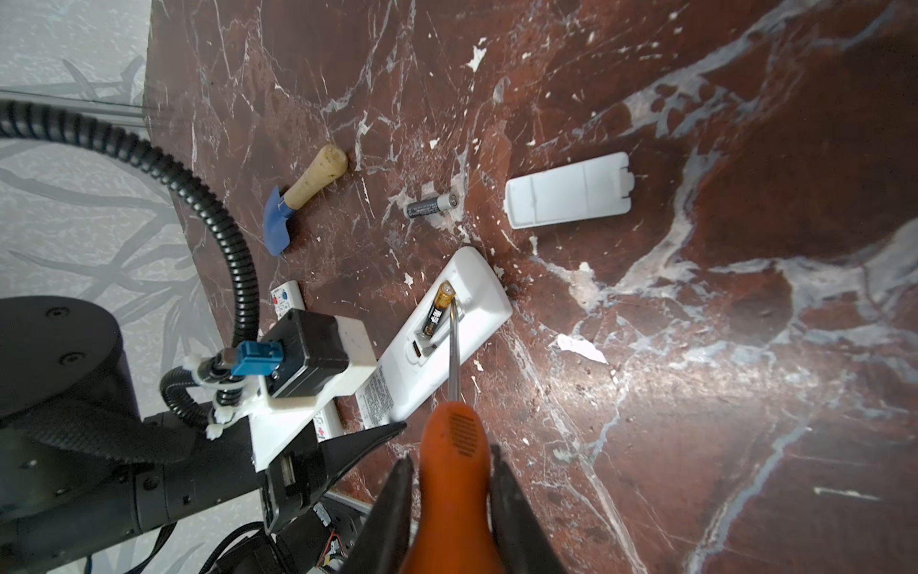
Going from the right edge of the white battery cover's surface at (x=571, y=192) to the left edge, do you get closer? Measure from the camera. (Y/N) N
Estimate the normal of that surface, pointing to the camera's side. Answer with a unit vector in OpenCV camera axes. (-0.61, 0.26, -0.75)
